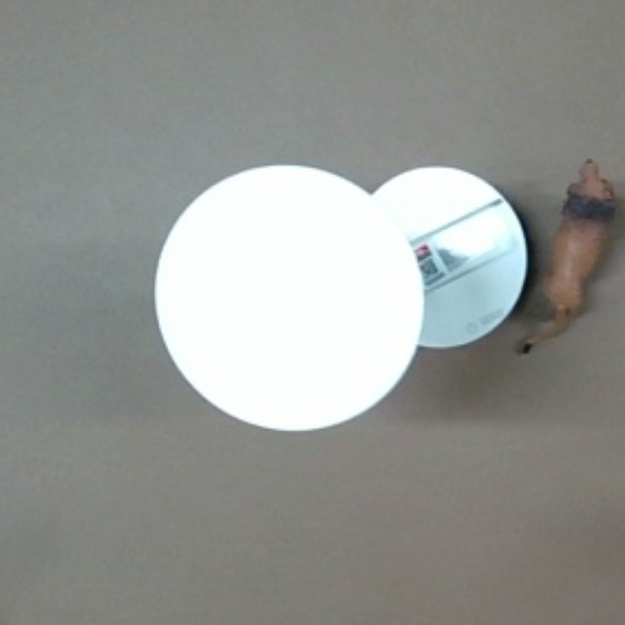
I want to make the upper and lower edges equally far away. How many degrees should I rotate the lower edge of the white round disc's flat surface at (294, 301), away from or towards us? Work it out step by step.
Normal (right, down, forward): (-0.16, 0.00, -0.99)
Result: Turn it away from us by 1 degree.
